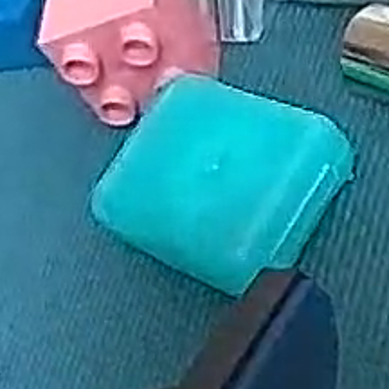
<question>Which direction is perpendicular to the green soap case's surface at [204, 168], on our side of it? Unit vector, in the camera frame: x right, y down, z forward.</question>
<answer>(-0.52, -0.47, -0.71)</answer>
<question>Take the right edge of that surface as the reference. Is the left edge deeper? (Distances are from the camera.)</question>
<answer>Yes</answer>
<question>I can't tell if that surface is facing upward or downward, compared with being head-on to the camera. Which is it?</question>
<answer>Upward</answer>
